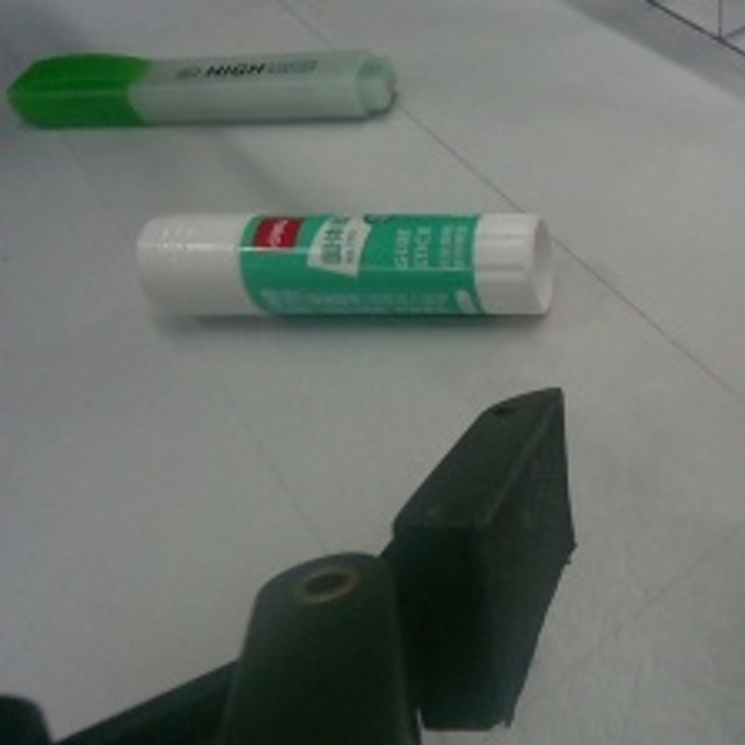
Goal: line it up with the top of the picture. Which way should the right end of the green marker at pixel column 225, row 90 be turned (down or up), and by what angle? 0°
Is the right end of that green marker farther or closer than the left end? Closer
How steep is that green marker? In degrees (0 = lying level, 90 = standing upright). 0°
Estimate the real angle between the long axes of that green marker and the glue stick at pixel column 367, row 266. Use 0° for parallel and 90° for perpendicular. 2°
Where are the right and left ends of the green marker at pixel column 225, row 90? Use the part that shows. column 397, row 88 and column 5, row 89
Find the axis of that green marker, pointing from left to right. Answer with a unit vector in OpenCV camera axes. (0.91, -0.02, -0.41)
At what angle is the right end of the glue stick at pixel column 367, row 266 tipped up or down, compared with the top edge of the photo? 1° down
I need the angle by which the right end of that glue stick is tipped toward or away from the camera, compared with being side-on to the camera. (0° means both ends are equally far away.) 26° toward the camera
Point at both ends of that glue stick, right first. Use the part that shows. column 552, row 270 and column 139, row 262
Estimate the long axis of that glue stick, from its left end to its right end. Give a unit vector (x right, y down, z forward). (0.91, 0.01, -0.41)
